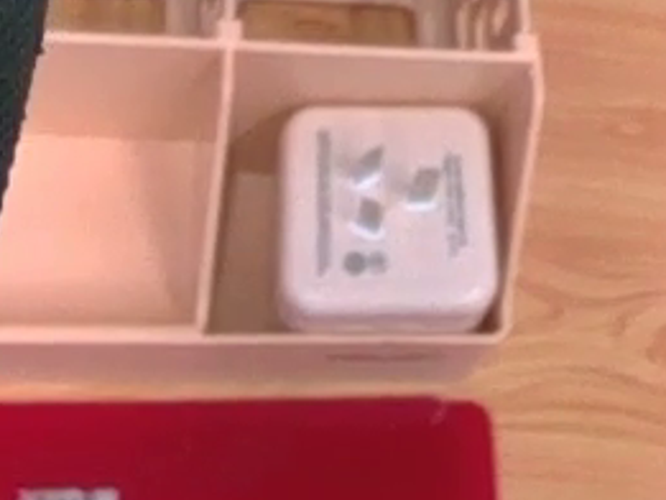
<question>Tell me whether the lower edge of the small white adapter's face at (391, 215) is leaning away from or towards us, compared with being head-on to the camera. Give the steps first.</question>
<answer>Normal (right, down, forward): [0.14, -0.24, -0.96]
Result: Towards.</answer>
